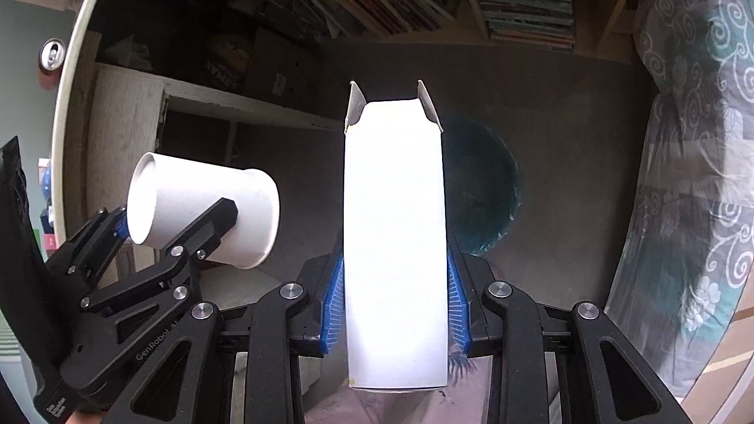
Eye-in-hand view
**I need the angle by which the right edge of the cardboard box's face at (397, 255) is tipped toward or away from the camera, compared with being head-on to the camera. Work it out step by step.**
Normal (right, down, forward): (-0.13, -0.15, -0.98)
Result: 3 degrees toward the camera

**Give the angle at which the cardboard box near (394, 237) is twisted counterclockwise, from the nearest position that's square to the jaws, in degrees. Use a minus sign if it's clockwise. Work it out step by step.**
Ends: upper (392, 81); lower (396, 391)
Axis, lower to upper (right, down, forward): (0.00, -0.99, 0.15)
Fingers: (0.06, -0.42, 0.91)
Result: 1

